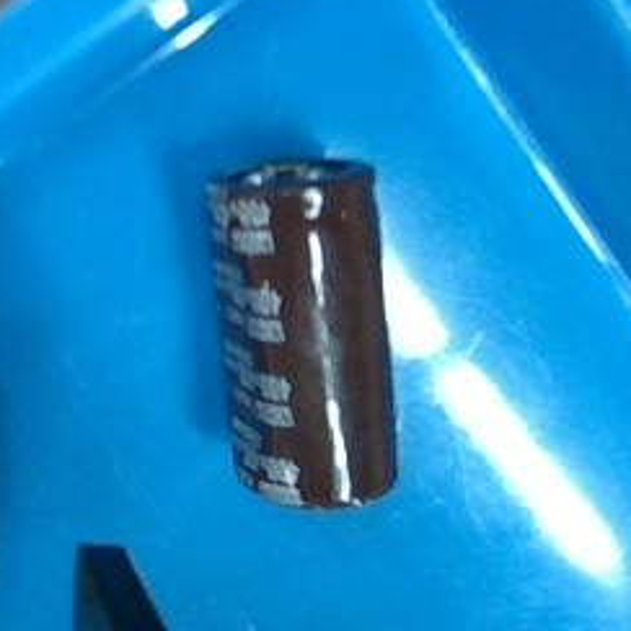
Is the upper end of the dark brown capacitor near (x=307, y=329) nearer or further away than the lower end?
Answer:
Nearer.
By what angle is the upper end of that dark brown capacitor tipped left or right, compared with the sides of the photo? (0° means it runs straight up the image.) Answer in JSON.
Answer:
{"direction": "left", "degrees": 4}
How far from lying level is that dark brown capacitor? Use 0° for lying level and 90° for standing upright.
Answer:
3 degrees.
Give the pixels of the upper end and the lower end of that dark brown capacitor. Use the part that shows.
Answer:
(x=296, y=159) and (x=318, y=505)
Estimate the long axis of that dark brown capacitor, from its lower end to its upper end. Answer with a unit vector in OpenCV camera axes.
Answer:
(-0.04, -0.95, -0.32)
